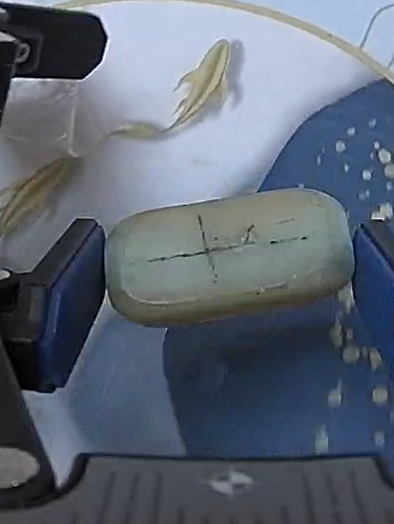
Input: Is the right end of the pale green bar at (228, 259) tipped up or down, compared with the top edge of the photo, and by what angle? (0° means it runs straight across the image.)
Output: 10° up
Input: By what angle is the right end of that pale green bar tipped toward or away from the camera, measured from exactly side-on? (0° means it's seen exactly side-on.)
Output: 4° away
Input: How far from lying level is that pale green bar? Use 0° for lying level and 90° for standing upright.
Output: 6°
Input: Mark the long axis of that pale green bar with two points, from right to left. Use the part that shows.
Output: (350, 236) and (105, 278)
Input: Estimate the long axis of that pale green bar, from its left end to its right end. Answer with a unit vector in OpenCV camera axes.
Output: (0.99, -0.16, 0.03)
